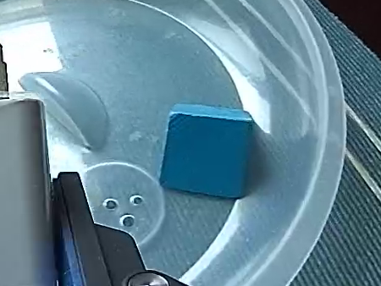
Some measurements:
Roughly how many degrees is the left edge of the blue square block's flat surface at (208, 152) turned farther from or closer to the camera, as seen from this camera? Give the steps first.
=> Normal (right, down, forward): [0.00, 0.14, -0.99]
Result: 2 degrees closer
